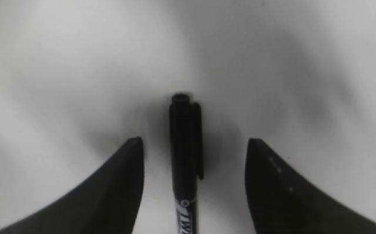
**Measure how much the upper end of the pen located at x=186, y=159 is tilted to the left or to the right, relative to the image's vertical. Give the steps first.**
Ends: upper x=185, y=93; lower x=186, y=233
Result: 1° to the left

